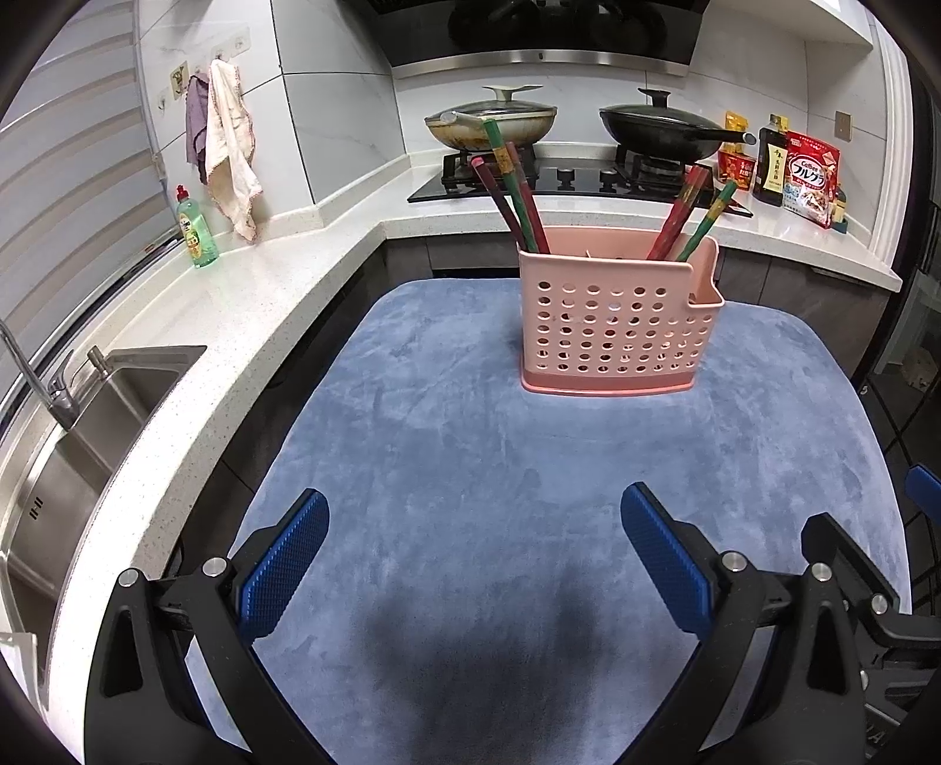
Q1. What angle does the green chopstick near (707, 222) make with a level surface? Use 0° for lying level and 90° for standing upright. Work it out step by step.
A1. Ends: upper (734, 181); lower (678, 263)
Axis, lower to upper (right, down, forward): [0.37, -0.64, -0.68]
Up: [-0.10, -0.71, -0.70]
Result: 62 deg

